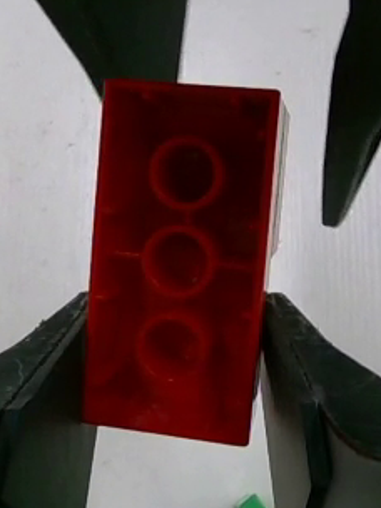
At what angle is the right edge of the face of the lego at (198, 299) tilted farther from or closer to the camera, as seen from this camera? Closer by 6°.
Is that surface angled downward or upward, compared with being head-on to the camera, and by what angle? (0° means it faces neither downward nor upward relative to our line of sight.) Down by 4°.
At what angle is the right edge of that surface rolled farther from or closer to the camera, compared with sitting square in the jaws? Closer by 5°.
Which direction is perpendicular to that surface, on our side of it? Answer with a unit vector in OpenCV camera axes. x=-0.12, y=-0.01, z=-0.99
